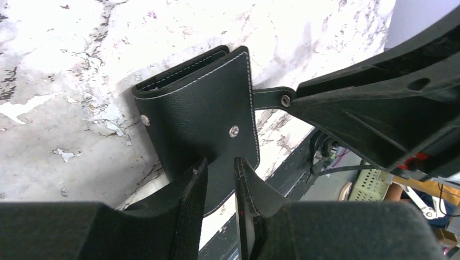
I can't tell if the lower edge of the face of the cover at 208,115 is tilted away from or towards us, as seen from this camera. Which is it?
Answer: Away
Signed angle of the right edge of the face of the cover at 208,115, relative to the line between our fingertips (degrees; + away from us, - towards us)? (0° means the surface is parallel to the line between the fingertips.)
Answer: 44
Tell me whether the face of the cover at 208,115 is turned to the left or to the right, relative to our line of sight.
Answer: Right
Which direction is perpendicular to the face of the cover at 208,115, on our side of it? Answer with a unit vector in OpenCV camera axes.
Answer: (0.70, 0.33, -0.64)
